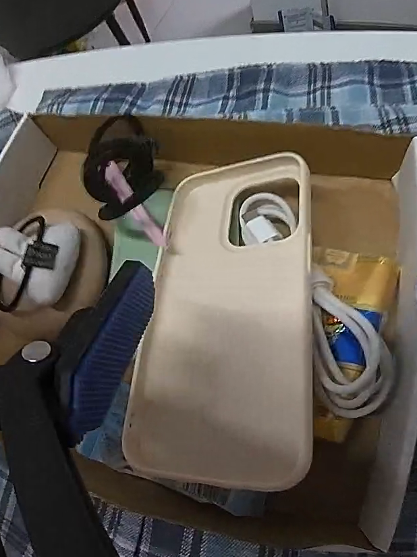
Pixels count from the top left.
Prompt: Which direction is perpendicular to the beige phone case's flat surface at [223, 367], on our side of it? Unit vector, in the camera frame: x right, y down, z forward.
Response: (-0.38, -0.49, -0.78)

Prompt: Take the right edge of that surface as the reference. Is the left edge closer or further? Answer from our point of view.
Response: Further.

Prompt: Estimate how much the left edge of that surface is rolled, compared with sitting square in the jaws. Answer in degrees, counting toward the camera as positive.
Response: -15

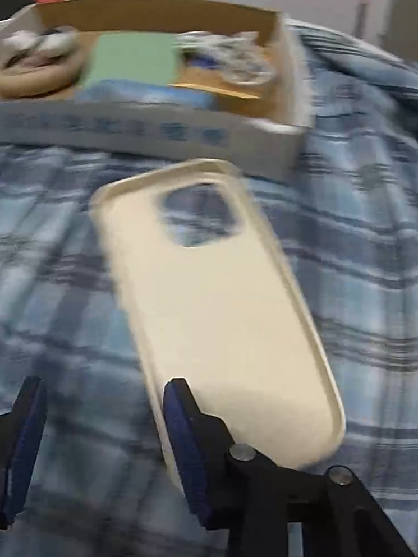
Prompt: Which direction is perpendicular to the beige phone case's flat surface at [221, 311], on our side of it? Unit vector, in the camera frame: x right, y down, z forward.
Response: (0.11, -0.46, -0.88)

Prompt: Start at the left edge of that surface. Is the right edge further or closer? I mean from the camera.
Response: Further.

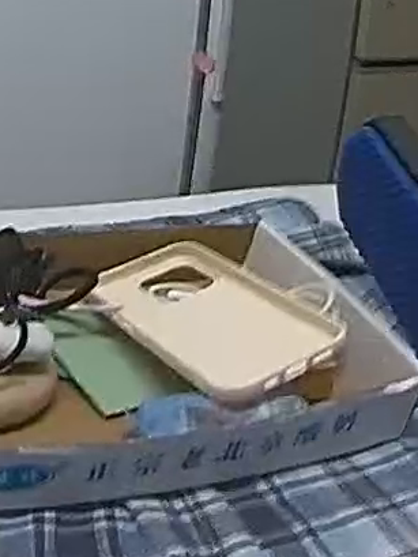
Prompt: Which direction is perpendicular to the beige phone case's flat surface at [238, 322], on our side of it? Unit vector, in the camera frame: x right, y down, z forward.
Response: (-0.05, -0.92, -0.40)

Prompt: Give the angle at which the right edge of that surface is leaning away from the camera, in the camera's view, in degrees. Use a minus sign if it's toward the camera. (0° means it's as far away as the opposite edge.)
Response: -5

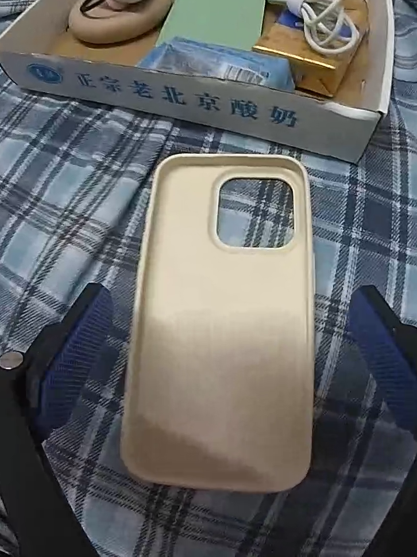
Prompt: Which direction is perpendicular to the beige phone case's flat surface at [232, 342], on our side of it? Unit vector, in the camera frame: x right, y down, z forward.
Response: (-0.08, -0.29, -0.96)

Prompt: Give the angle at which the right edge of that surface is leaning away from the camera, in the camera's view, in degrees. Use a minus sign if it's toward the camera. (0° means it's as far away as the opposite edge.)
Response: -1

